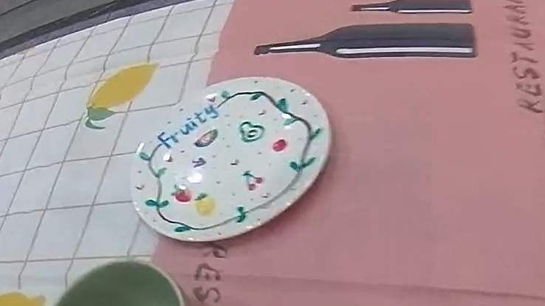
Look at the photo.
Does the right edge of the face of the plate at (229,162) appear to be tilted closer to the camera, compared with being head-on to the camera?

Yes

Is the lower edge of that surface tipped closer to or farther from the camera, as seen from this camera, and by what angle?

39° closer

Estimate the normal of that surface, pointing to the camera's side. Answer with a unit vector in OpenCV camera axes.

x=-0.29, y=-0.61, z=-0.74

